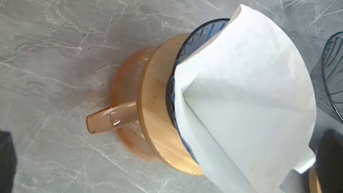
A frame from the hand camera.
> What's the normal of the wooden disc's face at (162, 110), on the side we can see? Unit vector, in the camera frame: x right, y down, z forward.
x=0.38, y=-0.08, z=-0.92
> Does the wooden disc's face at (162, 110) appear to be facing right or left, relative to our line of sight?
Right
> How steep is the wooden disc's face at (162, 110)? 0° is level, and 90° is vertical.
1°
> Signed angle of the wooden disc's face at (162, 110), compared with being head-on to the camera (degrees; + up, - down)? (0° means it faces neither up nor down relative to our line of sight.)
3
